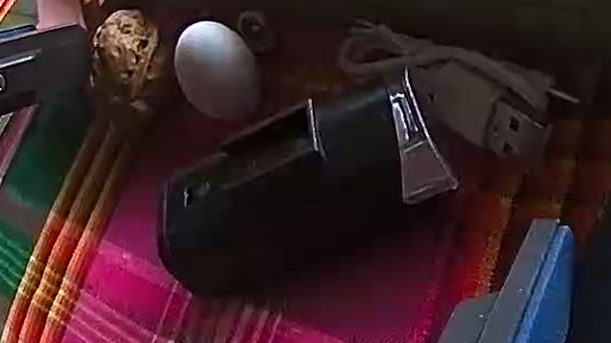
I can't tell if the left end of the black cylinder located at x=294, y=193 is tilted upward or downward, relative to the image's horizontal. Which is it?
Down.
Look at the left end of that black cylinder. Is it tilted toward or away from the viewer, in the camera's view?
Away.
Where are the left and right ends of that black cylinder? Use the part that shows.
x=163, y=264 and x=429, y=123
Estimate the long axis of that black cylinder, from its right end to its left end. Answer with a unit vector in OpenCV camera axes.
x=-0.84, y=0.43, z=0.32
